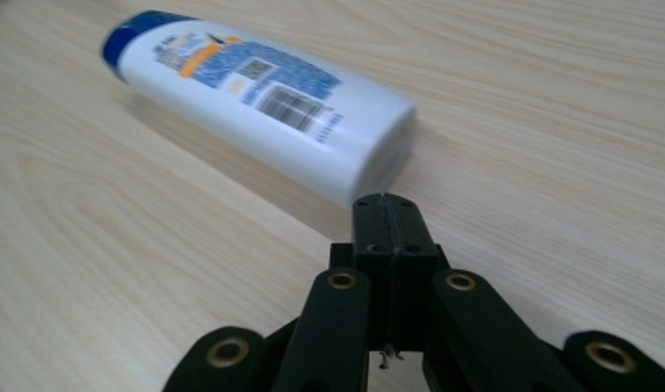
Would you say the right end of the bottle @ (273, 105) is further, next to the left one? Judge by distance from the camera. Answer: no
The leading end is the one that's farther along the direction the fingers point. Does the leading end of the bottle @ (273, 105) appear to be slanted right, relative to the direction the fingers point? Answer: no
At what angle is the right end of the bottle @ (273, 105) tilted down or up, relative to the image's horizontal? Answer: down by 26°
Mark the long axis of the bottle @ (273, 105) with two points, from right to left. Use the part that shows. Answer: (402, 169) and (110, 24)
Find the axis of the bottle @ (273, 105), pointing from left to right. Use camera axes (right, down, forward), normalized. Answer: x=0.80, y=0.46, z=-0.39
